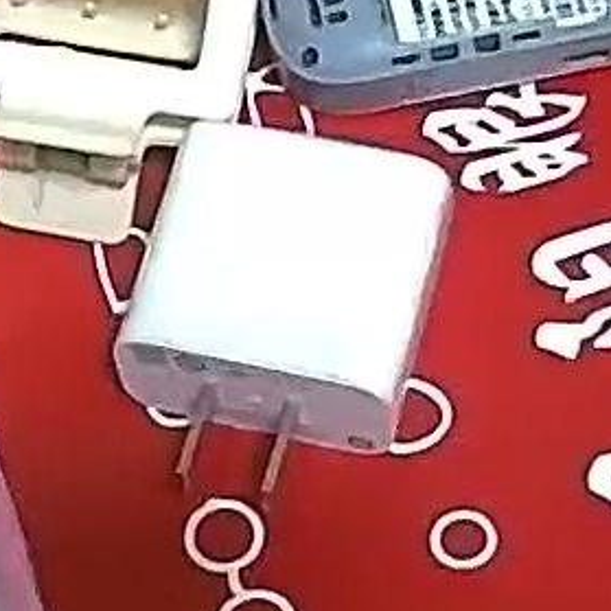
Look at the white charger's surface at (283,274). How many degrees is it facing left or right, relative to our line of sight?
1 degree right.

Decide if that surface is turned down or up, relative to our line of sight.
Up.

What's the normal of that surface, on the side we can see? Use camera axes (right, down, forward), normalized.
x=0.02, y=-0.46, z=-0.89

